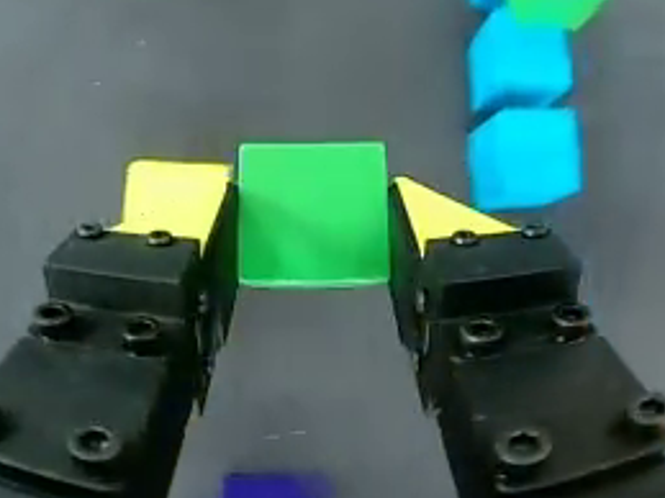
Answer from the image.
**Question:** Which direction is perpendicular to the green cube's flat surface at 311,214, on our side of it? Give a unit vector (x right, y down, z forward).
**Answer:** [0.04, -0.07, -1.00]

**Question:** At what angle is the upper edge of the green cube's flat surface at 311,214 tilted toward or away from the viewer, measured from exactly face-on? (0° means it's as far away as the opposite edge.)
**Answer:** Away by 8 deg

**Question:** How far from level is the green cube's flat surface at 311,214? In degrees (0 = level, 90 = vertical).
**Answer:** 4 deg

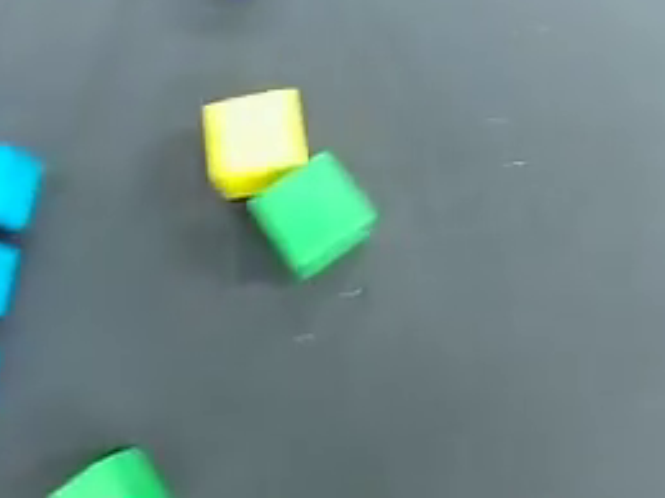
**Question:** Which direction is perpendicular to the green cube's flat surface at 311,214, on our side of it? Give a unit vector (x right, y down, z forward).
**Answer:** [-0.02, -0.19, -0.98]

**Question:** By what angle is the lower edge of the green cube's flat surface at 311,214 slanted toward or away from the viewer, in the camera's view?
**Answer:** Toward by 15 deg

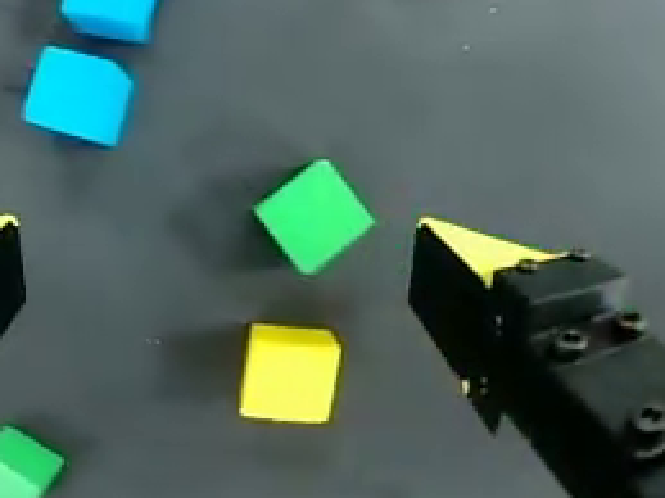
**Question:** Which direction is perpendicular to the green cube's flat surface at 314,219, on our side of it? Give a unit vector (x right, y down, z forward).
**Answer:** [0.16, 0.08, -0.98]

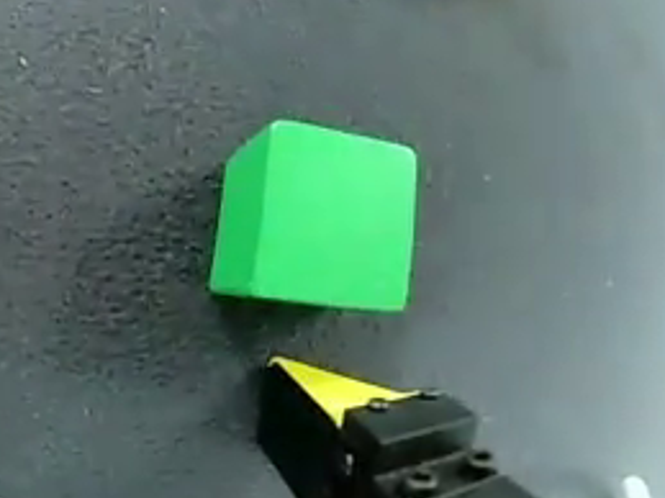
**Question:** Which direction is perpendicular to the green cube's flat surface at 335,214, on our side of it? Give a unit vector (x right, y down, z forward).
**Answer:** [0.43, -0.06, -0.90]

